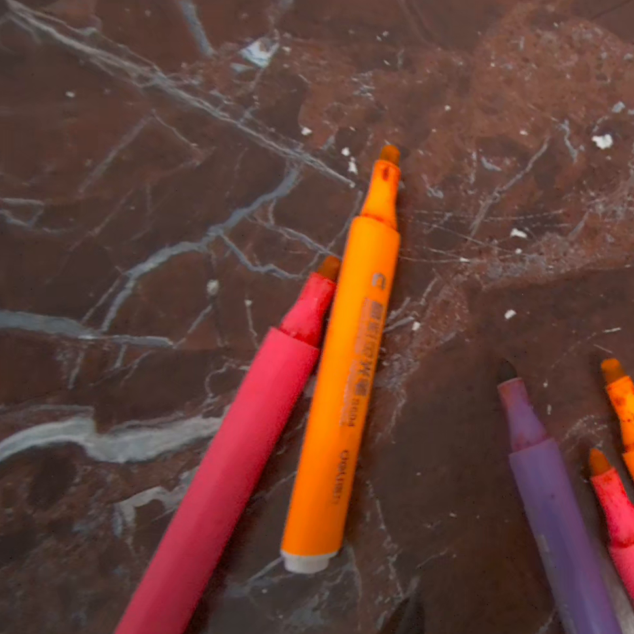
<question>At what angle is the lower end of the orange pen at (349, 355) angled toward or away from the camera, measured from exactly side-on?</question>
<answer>6° toward</answer>
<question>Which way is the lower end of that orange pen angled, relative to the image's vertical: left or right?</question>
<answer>left</answer>
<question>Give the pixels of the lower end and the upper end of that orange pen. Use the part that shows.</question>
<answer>(306, 573) and (391, 145)</answer>
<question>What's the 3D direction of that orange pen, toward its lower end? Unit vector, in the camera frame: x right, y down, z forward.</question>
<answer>[-0.22, 0.97, -0.14]</answer>
